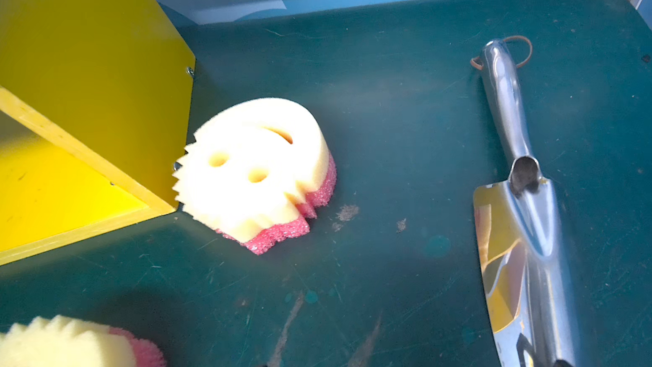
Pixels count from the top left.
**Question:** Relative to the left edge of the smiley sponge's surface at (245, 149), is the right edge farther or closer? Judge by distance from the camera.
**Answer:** Closer

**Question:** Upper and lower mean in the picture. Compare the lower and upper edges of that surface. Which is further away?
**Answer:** Upper

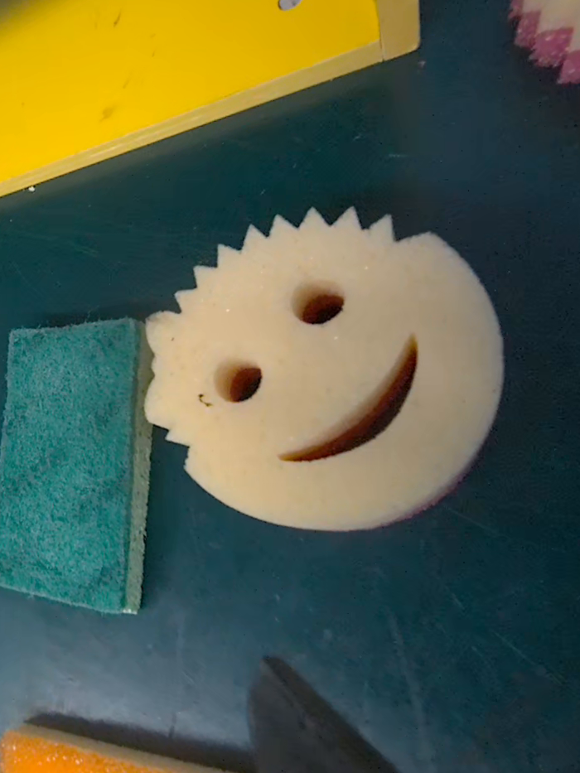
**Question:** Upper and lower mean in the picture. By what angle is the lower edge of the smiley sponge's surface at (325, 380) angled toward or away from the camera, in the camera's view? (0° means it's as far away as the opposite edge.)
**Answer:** Toward by 14°

